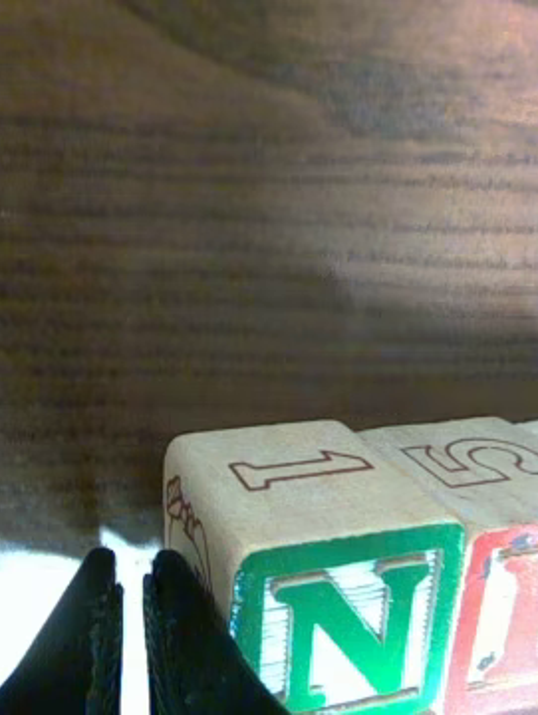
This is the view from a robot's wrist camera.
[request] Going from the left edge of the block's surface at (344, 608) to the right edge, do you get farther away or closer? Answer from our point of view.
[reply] farther away
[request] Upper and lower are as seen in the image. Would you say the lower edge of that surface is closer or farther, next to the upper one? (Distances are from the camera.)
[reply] farther
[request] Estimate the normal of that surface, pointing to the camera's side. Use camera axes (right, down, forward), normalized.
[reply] x=0.42, y=0.24, z=-0.88
